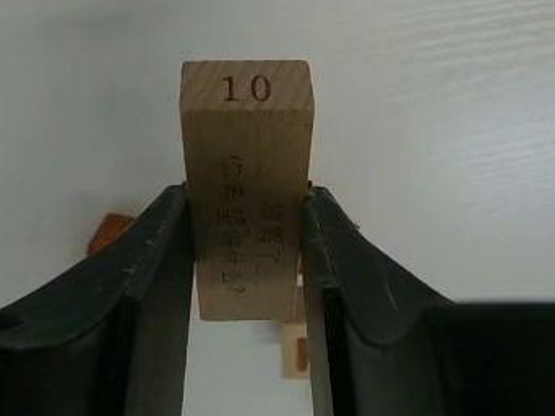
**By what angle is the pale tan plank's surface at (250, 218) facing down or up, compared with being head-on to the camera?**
Down by 52 degrees

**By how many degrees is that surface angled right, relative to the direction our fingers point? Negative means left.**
2

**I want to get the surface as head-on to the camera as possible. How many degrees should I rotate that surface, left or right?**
Turn it left by 1 degree

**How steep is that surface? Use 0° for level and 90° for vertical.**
24 degrees

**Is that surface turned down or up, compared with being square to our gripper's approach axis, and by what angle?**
Up by 7 degrees

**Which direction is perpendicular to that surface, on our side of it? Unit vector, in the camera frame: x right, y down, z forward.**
x=0.04, y=0.78, z=-0.63

